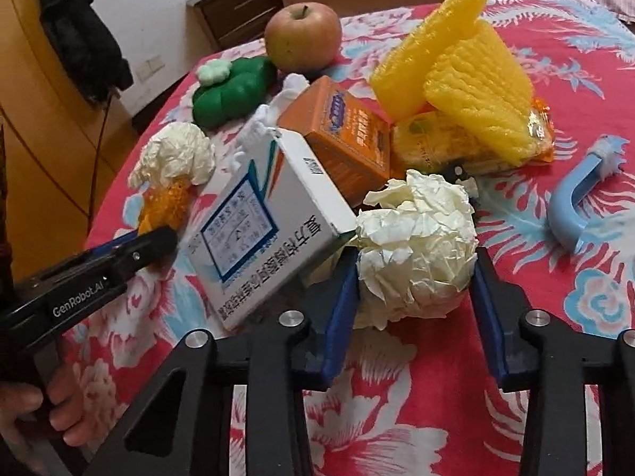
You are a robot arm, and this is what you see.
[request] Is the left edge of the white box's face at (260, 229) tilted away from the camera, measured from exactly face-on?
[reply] yes
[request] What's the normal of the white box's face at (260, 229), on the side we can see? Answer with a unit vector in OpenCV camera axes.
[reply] (-0.57, 0.16, -0.81)
